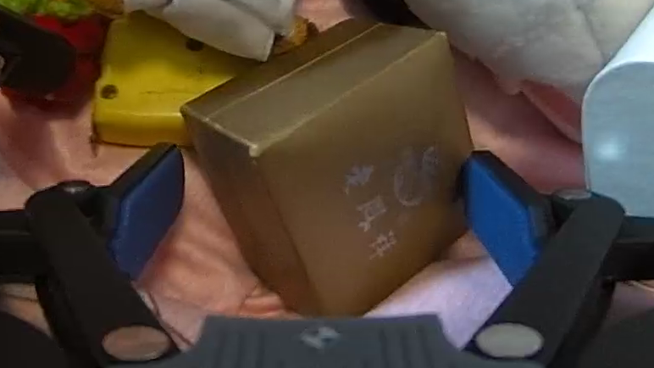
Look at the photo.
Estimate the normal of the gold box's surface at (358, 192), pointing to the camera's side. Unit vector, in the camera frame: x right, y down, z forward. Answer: (0.48, 0.24, -0.84)
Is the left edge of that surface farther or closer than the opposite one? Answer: Closer
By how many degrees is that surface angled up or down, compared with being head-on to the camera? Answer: Down by 17°
